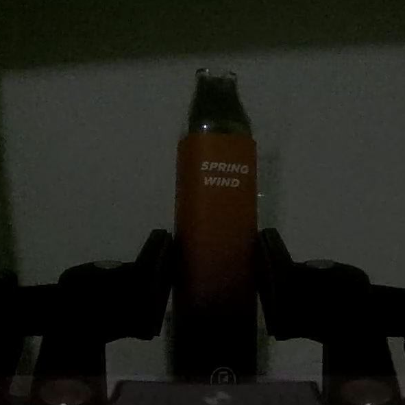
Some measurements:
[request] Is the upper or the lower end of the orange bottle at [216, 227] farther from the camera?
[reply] the upper end
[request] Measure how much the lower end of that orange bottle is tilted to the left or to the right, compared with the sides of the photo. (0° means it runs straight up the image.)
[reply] to the left by 2 deg
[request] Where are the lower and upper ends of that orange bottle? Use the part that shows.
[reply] [210, 383] and [223, 70]
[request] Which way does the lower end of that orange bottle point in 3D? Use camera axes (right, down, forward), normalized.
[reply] [-0.05, 0.98, -0.19]
